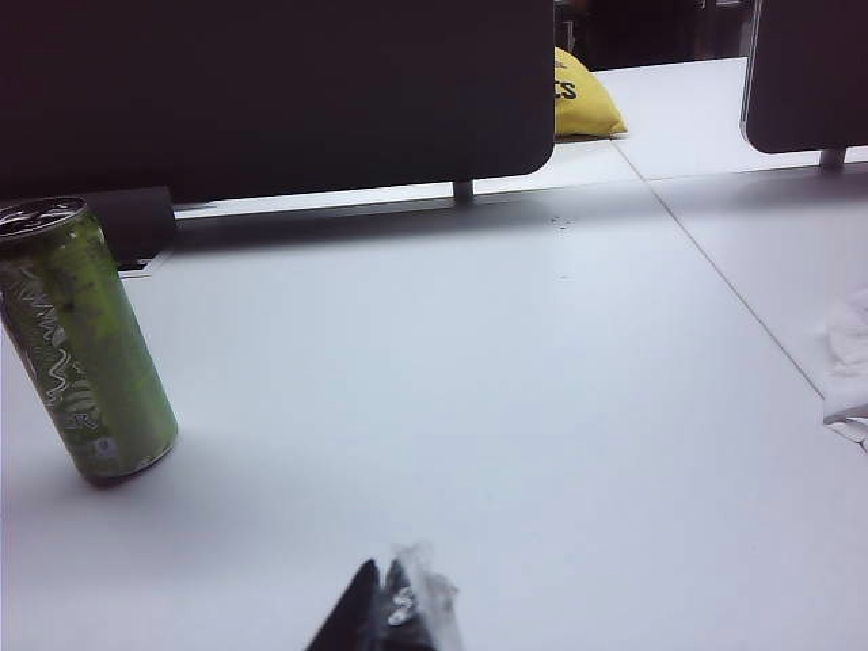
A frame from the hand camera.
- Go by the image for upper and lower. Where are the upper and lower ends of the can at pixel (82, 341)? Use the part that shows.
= (34, 200) and (127, 475)
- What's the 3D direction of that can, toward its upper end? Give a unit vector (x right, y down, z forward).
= [-0.03, -0.88, -0.48]
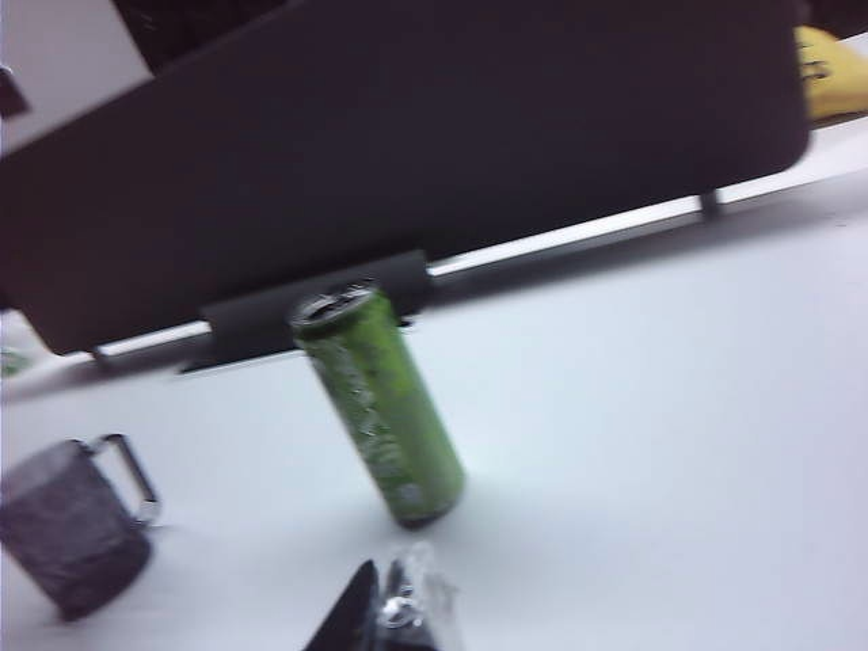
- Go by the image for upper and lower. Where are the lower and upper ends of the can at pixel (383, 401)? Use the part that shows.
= (436, 517) and (331, 288)
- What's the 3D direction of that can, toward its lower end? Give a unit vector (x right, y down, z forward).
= [0.34, 0.86, 0.39]
